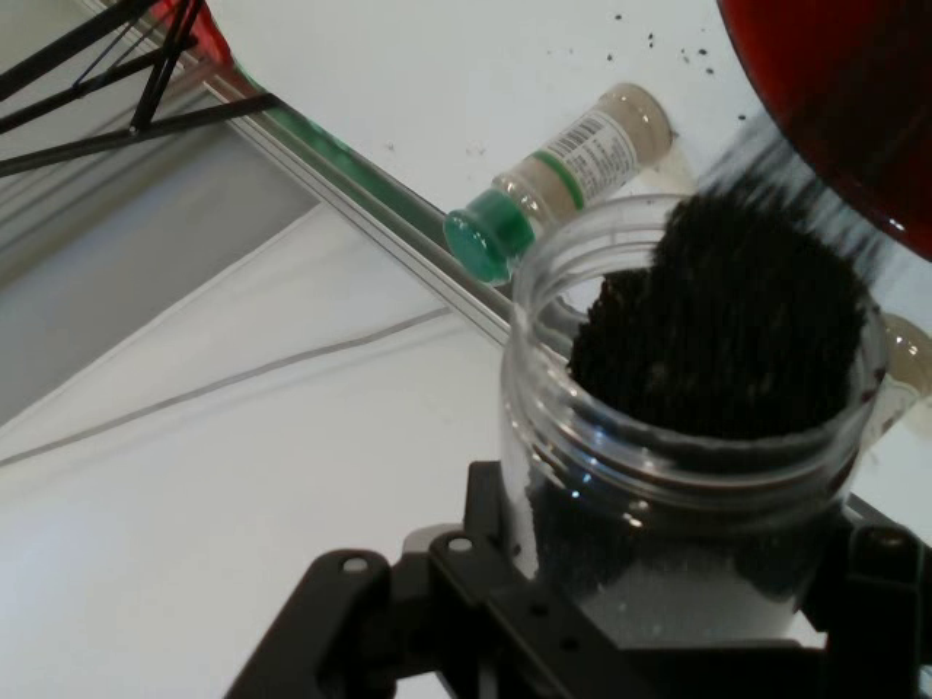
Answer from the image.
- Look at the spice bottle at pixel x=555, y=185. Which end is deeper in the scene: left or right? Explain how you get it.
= Ends: left x=460, y=262; right x=657, y=103
Axis, right to left (right, down, forward): (-0.73, 0.62, -0.30)
Result: the right end
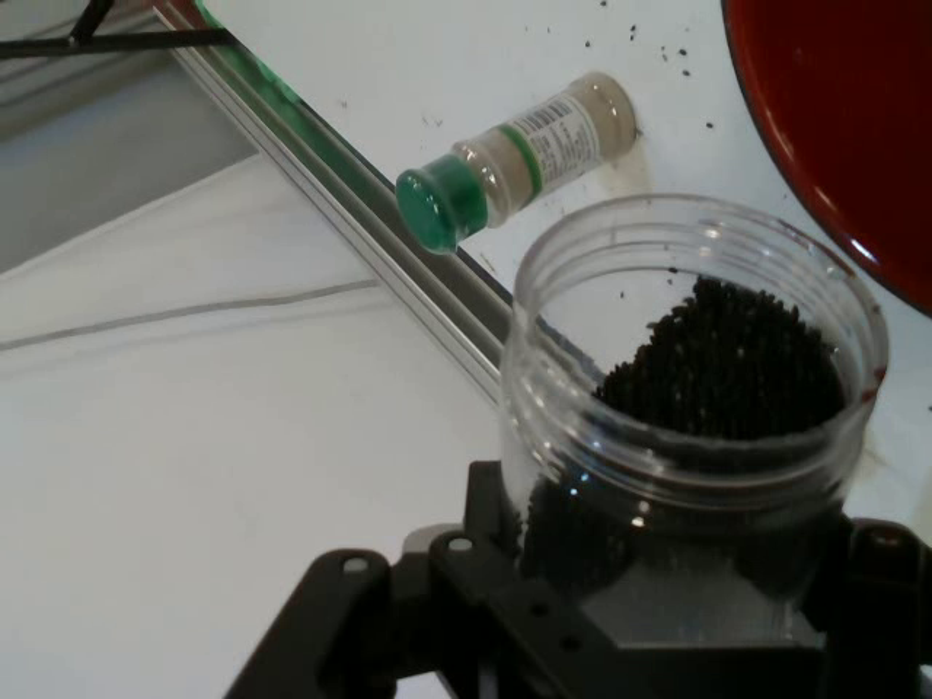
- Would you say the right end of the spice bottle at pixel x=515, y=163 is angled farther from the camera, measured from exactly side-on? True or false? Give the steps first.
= Ends: right x=627, y=97; left x=407, y=225
Axis, left to right (right, down, forward): (0.77, -0.51, 0.37)
Result: true
